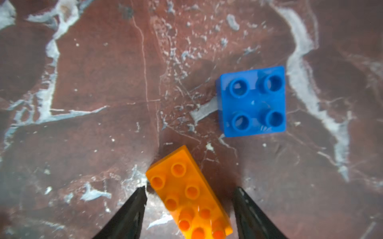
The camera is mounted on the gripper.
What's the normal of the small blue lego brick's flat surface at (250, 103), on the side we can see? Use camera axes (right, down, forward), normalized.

x=-0.02, y=0.14, z=-0.99

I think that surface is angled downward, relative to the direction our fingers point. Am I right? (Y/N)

N

